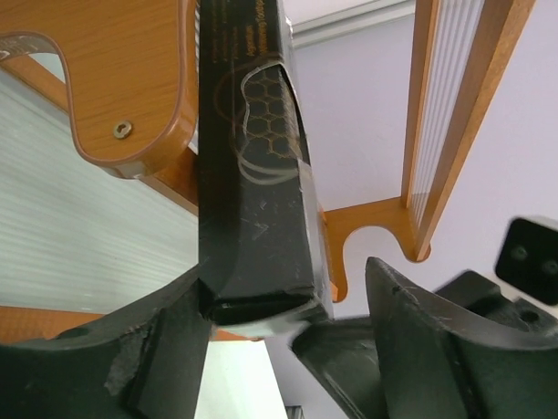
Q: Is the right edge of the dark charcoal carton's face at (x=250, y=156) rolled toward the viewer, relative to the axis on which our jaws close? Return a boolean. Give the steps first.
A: Normal (right, down, forward): [-0.21, -0.30, -0.93]
Line between the fingertips: [1.00, -0.01, -0.05]
Result: true
